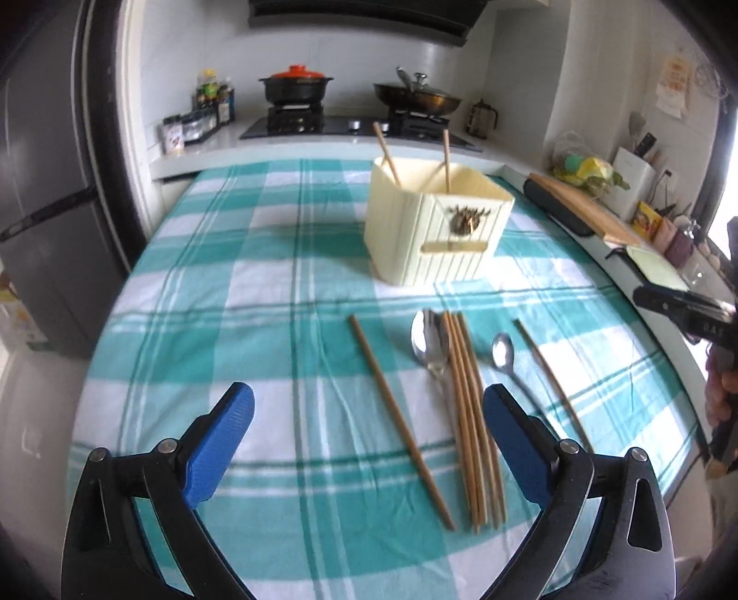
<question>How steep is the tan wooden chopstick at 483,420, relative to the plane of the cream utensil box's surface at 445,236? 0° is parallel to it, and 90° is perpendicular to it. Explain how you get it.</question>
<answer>Ends: lower 497,527; upper 459,312
Axis, upper to lower (right, down, forward): x=-0.01, y=0.70, z=-0.71
Other normal: x=0.25, y=0.70, z=-0.67
Result: 75 degrees.</answer>
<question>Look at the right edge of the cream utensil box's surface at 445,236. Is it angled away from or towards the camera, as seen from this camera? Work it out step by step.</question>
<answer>Normal (right, down, forward): x=0.25, y=0.70, z=-0.67
Result: Away.</answer>
